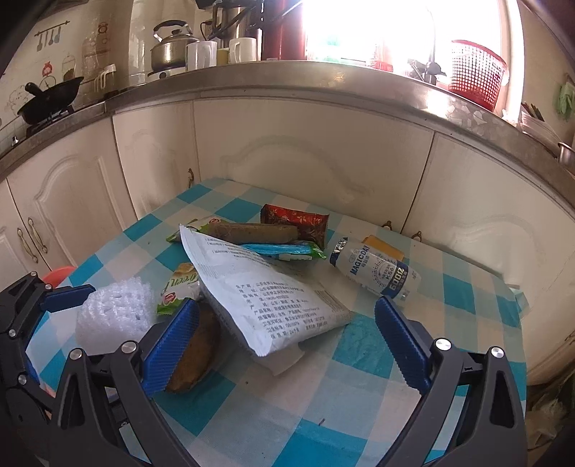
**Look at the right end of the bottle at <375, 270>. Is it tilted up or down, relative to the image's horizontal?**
Down

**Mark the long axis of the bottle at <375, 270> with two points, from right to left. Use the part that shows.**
<415, 291> and <333, 248>

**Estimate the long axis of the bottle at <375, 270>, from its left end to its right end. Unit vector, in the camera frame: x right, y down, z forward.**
x=0.77, y=0.41, z=-0.49

